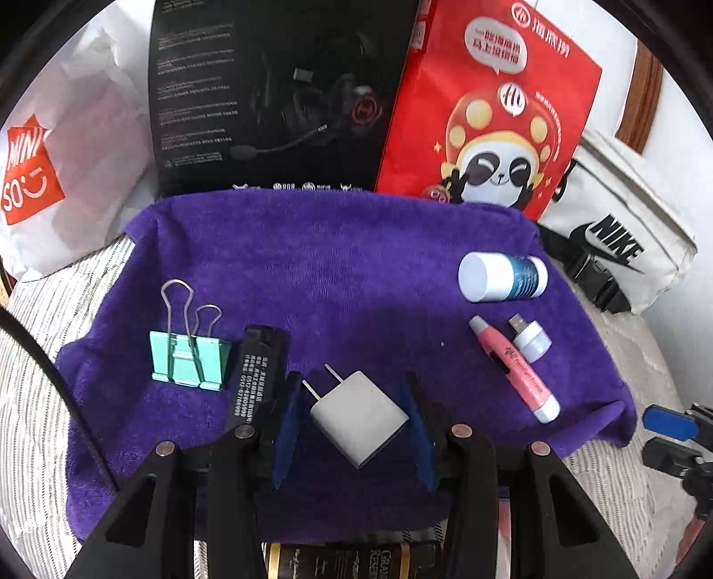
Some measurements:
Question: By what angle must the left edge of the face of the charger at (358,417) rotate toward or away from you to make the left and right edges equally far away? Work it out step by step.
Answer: Normal (right, down, forward): [0.05, -0.56, -0.83]
Result: Turn it away from me by 3 degrees

